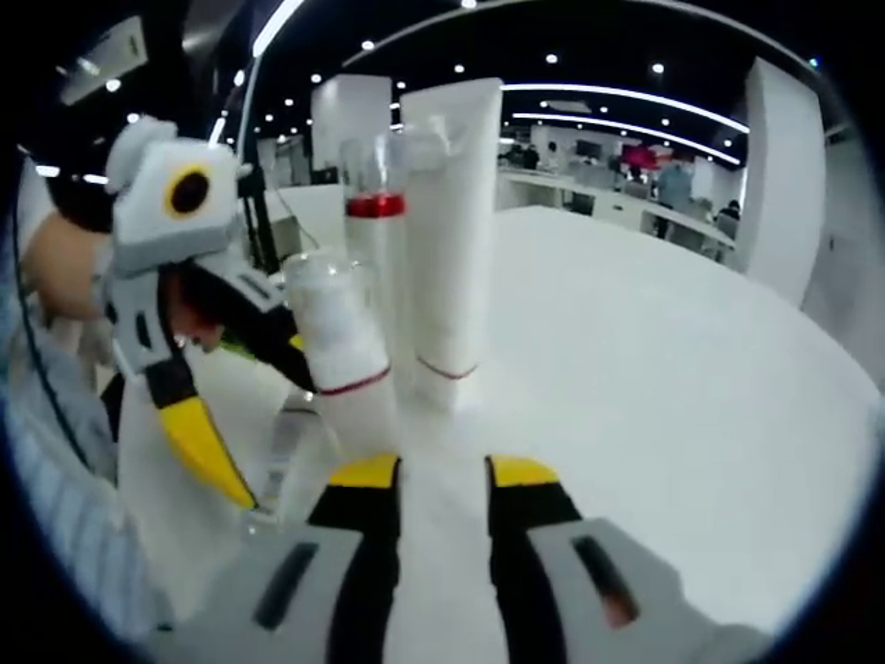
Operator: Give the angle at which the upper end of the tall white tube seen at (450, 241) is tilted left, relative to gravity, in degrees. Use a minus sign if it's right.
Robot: 1
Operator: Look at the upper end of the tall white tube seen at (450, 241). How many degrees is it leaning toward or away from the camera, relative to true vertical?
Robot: 3 deg away from the camera
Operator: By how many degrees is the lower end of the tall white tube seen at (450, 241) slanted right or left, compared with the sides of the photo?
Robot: 0 deg
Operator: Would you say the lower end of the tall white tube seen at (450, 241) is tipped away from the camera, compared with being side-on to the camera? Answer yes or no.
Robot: yes
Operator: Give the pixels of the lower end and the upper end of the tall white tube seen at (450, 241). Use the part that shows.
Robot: (449, 410) and (450, 76)
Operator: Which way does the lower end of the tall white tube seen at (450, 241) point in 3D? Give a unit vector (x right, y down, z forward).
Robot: (0.01, 0.84, 0.54)
